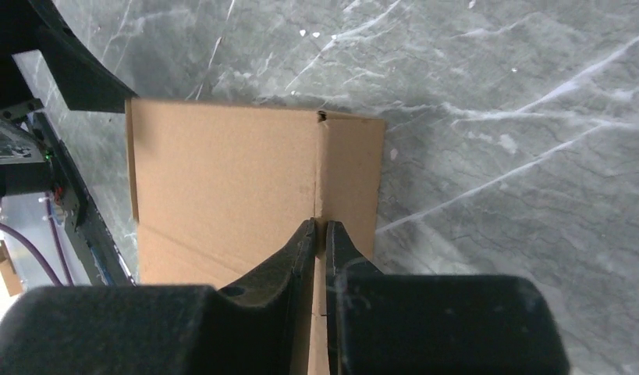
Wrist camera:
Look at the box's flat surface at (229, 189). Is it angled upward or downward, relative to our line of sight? down
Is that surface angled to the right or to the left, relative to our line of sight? left
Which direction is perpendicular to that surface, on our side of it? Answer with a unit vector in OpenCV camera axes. [-0.62, 0.12, -0.77]
